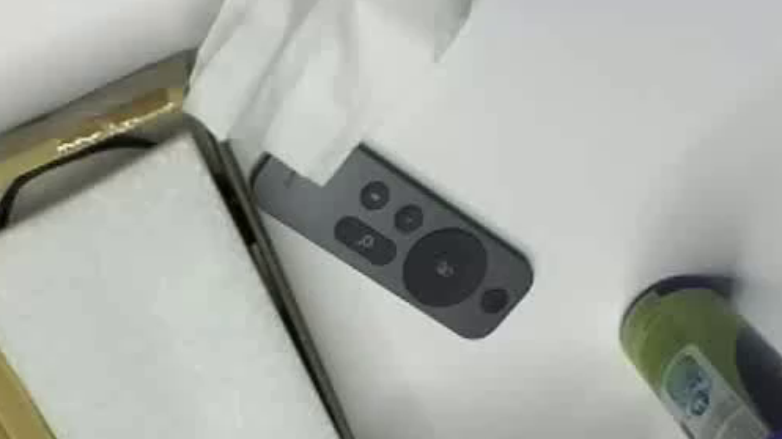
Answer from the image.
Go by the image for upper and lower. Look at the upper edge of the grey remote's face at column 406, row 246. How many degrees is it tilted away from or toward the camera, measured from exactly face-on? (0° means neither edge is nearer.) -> 22 degrees toward
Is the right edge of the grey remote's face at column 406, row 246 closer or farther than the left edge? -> farther
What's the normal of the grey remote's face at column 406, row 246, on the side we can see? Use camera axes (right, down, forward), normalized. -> (0.20, 0.34, -0.92)
